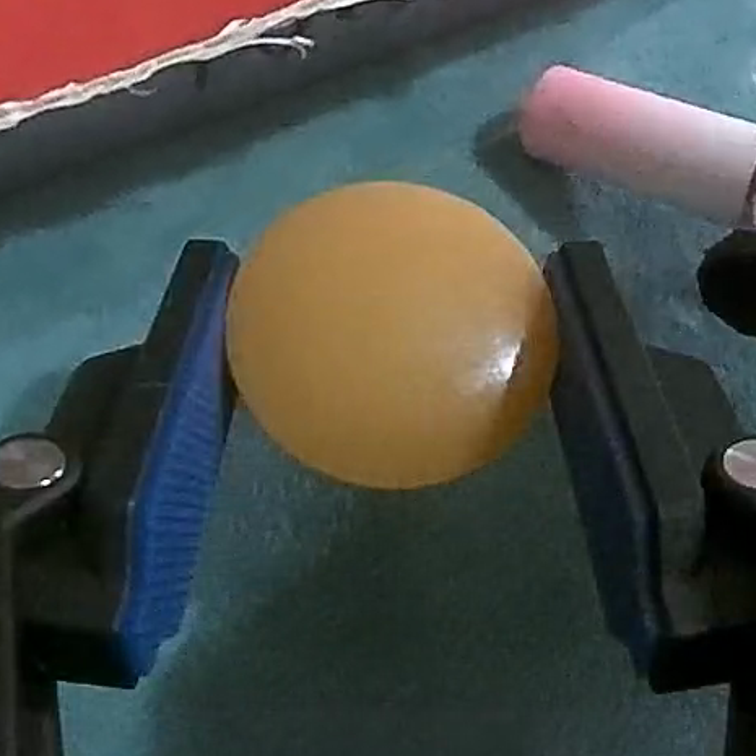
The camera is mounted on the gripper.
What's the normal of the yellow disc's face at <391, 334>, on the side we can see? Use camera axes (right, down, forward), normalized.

(0.12, -0.21, -0.97)

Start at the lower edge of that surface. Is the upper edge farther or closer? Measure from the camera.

farther

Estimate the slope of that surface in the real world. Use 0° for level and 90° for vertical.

7 deg

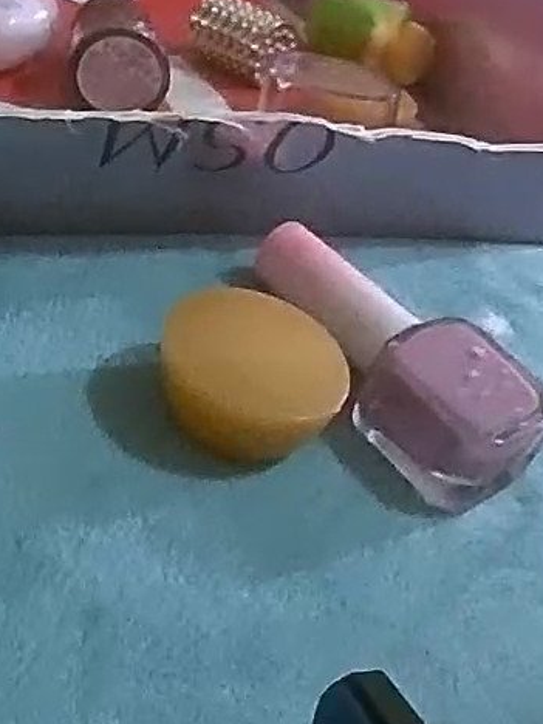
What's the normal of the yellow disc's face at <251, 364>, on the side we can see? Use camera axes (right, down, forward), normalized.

(0.35, -0.70, -0.62)

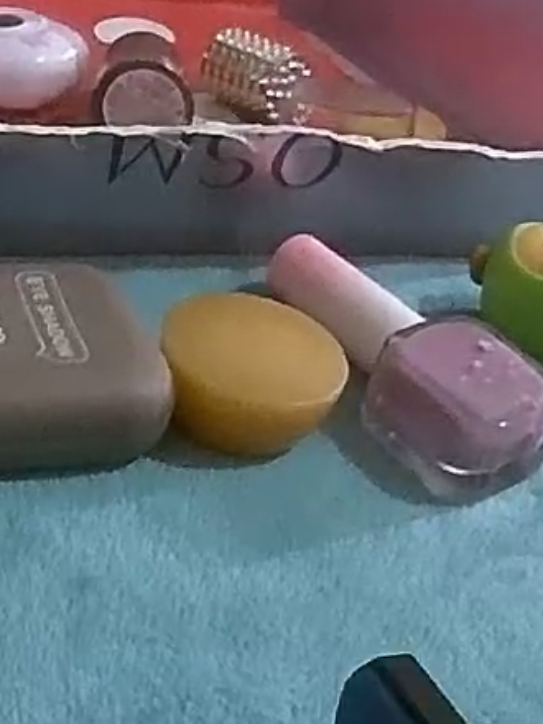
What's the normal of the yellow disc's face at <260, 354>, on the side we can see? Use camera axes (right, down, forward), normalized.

(0.27, -0.77, -0.58)

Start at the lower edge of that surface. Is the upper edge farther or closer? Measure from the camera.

farther

